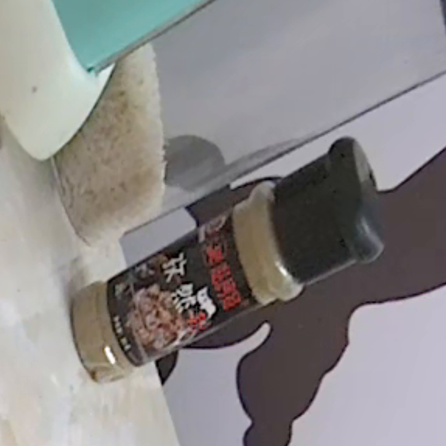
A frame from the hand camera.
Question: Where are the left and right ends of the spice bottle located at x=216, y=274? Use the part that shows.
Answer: x=78, y=350 and x=376, y=186

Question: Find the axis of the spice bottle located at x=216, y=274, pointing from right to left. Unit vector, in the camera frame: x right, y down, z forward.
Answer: [-0.89, 0.40, 0.23]

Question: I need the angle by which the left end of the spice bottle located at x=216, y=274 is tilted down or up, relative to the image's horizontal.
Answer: Down by 29°.

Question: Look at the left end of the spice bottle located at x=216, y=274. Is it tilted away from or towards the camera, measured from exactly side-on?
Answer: Away from the camera.

